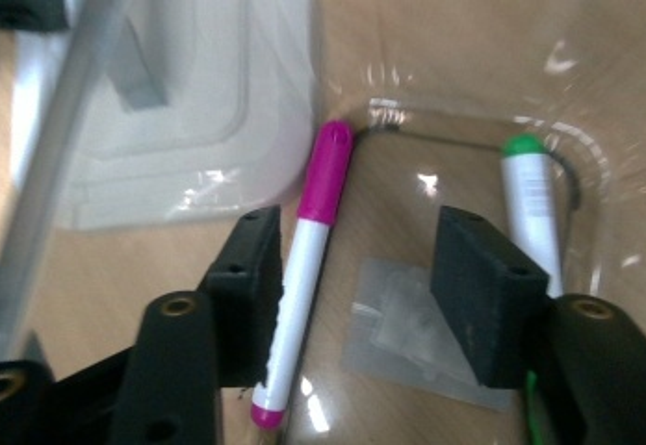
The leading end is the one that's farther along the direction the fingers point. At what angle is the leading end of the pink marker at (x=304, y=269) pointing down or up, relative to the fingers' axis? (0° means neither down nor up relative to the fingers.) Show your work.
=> Ends: upper (x=336, y=119); lower (x=269, y=432)
Axis, lower to upper (right, down, forward): (0.21, -0.97, 0.10)
Fingers: (-0.01, -0.31, 0.95)
Result: 66° up
